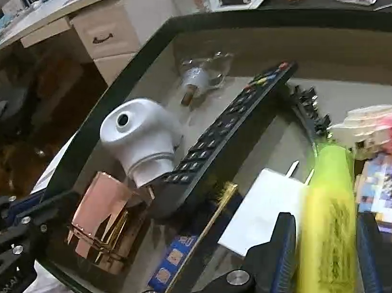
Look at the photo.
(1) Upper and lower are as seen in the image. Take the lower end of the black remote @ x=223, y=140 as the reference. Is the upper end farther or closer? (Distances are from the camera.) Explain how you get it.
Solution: Ends: upper x=293, y=61; lower x=159, y=224
Axis, lower to upper (right, down, forward): [0.61, -0.69, 0.39]
Result: farther
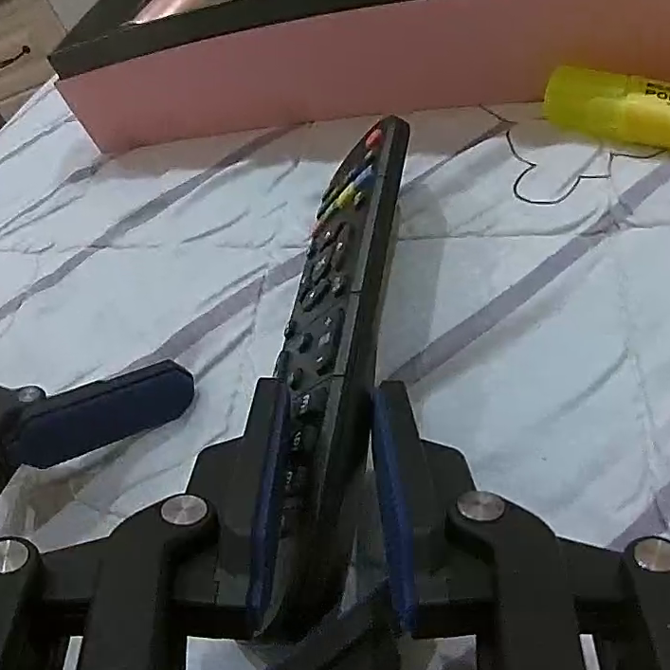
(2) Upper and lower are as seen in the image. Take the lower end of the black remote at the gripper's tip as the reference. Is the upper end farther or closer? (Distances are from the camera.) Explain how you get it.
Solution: Ends: upper x=369, y=113; lower x=294, y=638
Axis, lower to upper (right, down, forward): [0.12, -0.82, 0.56]
Result: farther
